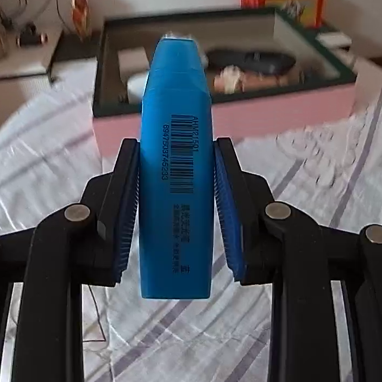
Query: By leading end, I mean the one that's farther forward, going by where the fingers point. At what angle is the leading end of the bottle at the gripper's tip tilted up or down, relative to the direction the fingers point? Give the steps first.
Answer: Ends: upper column 175, row 36; lower column 176, row 298
Axis, lower to upper (right, down, forward): (-0.01, -1.00, 0.10)
Fingers: (-0.06, -0.61, 0.79)
Result: up by 47°
